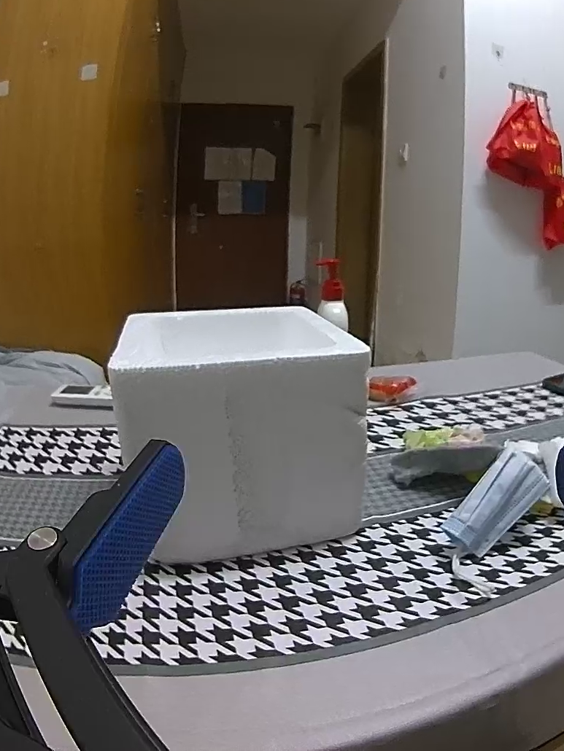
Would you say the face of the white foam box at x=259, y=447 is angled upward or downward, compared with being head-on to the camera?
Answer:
down
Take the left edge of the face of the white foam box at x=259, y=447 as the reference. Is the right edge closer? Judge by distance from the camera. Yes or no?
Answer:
no
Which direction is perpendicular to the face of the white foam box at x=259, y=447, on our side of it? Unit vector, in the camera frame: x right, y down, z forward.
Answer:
(0.28, 0.32, -0.91)
